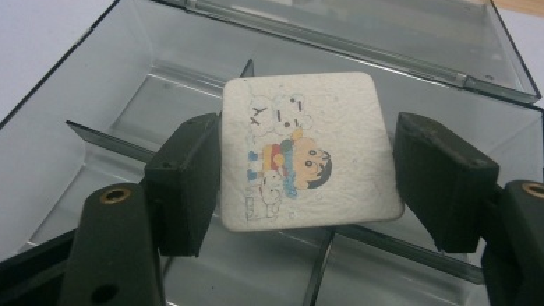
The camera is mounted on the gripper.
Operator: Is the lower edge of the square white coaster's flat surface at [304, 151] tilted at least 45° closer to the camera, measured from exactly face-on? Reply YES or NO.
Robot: NO
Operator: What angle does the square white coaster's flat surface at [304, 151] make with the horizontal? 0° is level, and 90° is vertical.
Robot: 3°
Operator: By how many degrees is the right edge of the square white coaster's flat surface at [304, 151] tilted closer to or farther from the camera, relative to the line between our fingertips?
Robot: 0°
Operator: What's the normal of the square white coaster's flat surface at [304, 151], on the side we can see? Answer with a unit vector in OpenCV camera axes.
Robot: x=-0.03, y=-0.38, z=-0.93
